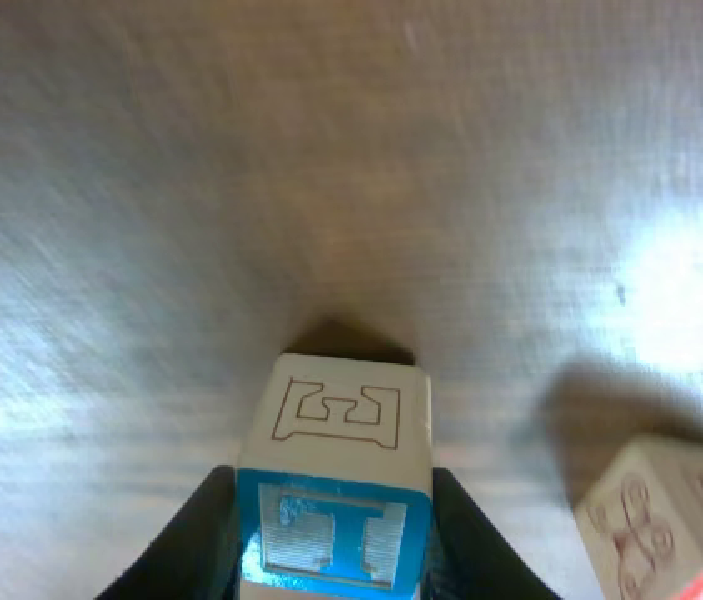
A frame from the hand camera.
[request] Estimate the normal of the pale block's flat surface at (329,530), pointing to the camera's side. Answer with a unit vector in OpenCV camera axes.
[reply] (-0.06, 0.37, -0.93)
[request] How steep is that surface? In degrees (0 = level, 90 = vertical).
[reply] 8°
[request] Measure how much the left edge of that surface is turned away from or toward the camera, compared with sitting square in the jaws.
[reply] 5° away from the camera
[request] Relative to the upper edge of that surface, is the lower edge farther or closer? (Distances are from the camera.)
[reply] farther
